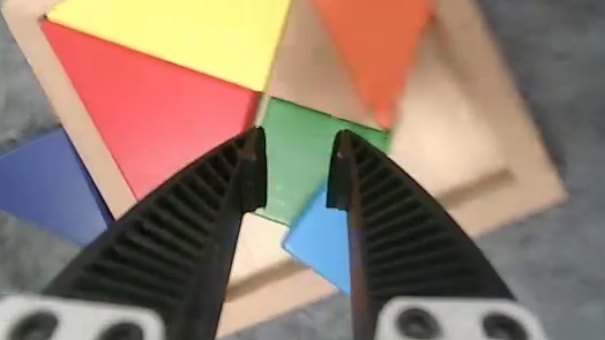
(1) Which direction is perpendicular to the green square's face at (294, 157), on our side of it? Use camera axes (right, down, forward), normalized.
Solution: [-0.15, 0.36, -0.92]
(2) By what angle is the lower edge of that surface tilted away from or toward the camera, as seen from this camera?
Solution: Away from the camera by 20°
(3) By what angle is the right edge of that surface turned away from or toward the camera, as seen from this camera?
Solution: Toward the camera by 10°
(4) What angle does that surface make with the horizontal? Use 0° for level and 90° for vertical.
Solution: 2°
